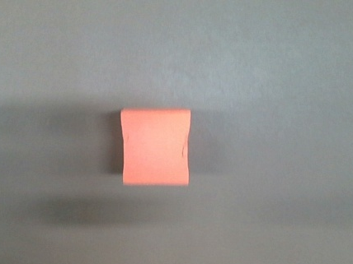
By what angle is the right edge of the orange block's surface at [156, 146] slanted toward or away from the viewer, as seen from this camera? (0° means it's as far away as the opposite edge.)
0°
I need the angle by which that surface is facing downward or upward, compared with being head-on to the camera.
Down by 8°
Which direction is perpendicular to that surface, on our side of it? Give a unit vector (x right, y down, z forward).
(0.05, 0.10, -0.99)
